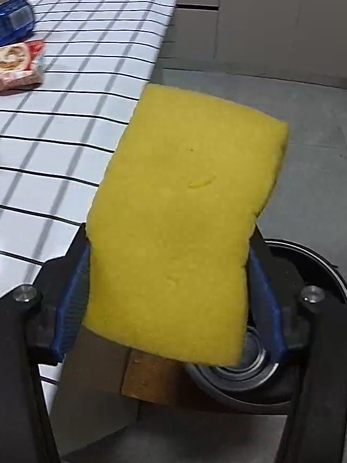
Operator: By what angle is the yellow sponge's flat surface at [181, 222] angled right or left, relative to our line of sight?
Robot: right by 1 deg
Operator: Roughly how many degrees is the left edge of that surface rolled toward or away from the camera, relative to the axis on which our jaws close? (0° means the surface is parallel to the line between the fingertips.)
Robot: away by 1 deg
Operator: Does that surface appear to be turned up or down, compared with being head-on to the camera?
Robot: up
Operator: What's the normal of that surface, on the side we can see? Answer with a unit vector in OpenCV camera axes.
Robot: (0.00, -0.28, -0.96)
